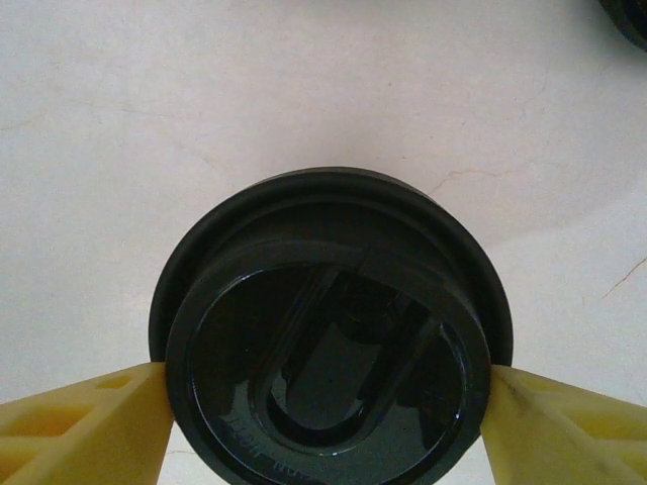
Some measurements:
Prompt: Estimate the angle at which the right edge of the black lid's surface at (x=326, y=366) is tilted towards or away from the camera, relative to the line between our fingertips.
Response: Towards by 3 degrees.

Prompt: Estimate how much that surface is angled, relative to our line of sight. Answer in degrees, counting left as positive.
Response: 4

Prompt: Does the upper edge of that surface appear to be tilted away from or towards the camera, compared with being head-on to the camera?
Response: Towards.

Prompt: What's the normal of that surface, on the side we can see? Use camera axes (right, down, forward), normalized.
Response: (-0.06, 0.33, -0.94)

